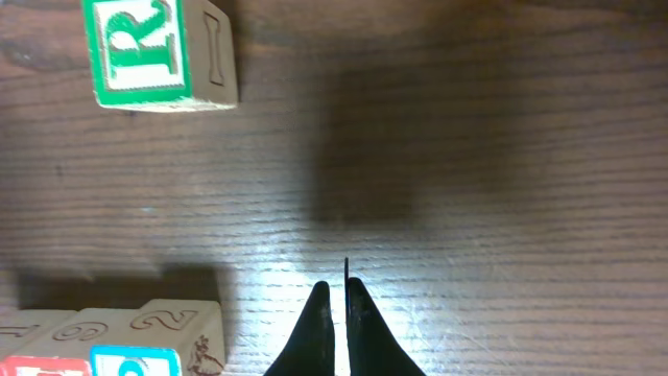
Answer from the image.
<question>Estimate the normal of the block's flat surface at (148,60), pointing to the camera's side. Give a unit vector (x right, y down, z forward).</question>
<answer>x=-0.10, y=0.16, z=-0.98</answer>
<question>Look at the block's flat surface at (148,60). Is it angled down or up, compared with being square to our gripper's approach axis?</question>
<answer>up</answer>
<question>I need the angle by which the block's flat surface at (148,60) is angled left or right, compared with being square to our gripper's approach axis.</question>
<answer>left by 6 degrees</answer>
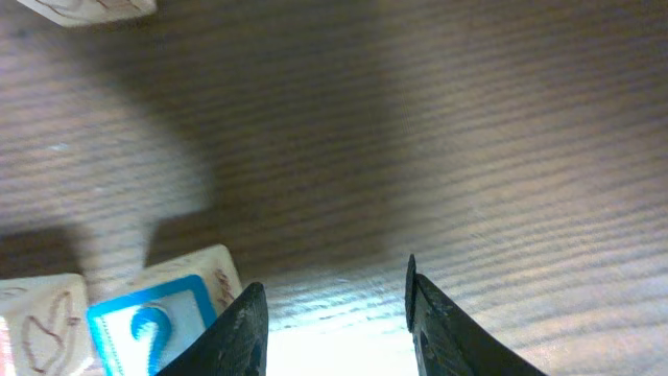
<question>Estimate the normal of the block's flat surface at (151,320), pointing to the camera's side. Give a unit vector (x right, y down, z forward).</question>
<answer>x=0.13, y=0.05, z=-0.99</answer>
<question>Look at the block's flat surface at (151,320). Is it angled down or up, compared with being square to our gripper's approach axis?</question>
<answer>up</answer>
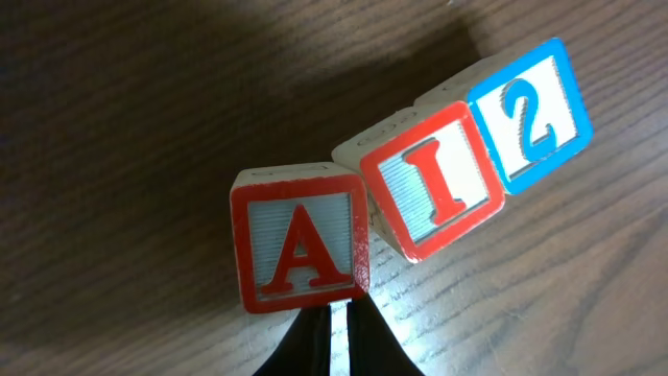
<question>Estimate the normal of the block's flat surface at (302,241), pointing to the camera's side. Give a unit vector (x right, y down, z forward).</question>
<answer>x=0.12, y=0.15, z=-0.98</answer>
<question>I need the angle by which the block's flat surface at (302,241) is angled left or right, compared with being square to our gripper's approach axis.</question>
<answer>right by 8 degrees</answer>
